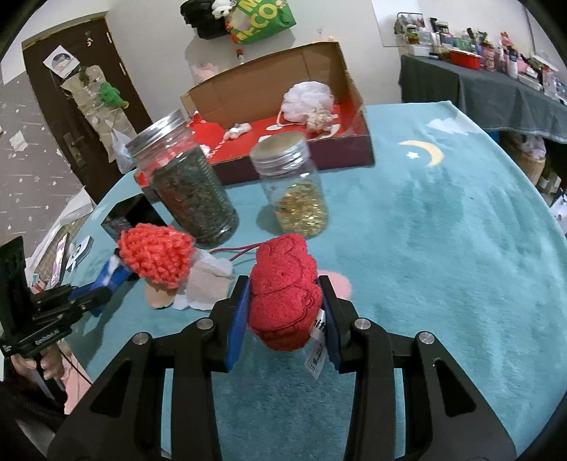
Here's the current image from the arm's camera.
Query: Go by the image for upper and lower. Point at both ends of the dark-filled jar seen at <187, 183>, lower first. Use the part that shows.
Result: <223, 242> and <154, 123>
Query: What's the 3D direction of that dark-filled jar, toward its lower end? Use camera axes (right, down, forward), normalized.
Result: [0.28, 0.70, 0.66]
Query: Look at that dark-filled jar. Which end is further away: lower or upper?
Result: The lower end
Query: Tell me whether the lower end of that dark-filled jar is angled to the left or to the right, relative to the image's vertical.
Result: To the right
